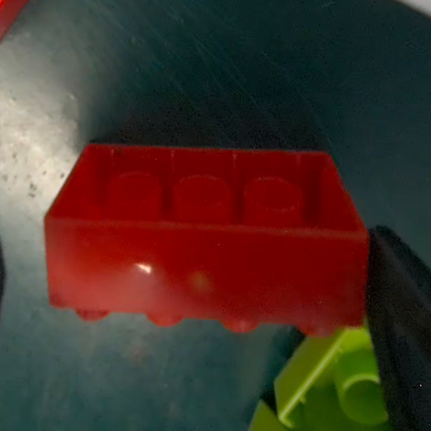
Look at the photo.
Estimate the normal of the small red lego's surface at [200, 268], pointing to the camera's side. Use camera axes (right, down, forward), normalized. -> x=0.02, y=0.53, z=-0.85
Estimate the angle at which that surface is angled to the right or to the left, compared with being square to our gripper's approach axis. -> 5° left
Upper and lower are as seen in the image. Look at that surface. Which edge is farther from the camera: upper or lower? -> lower
